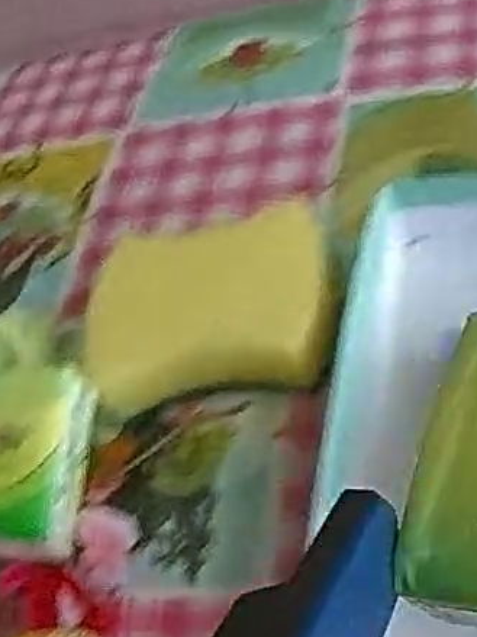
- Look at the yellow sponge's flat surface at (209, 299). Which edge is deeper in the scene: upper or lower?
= upper
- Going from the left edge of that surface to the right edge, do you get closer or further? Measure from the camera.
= closer
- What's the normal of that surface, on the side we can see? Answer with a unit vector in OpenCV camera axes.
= [-0.37, -0.56, -0.74]
